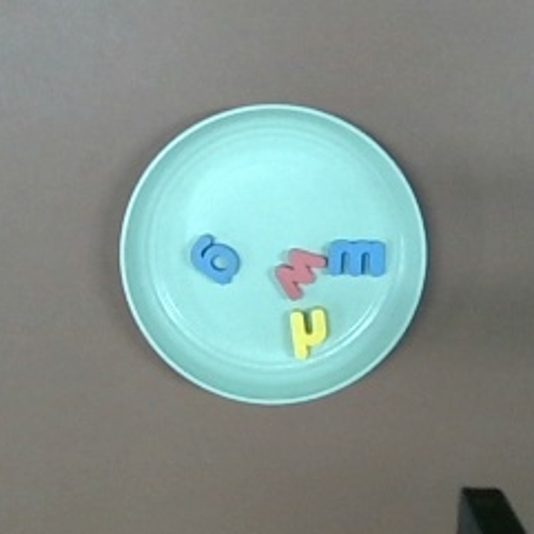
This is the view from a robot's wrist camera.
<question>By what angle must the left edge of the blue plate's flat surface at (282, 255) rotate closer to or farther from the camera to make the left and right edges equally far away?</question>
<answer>Turn it closer to the camera by 1 degree.</answer>
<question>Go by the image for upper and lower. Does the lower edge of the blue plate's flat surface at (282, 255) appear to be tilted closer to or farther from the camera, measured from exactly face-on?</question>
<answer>Farther from the camera.</answer>
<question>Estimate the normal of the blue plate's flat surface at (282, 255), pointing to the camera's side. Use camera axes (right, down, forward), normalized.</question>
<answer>(-0.03, 0.21, -0.98)</answer>
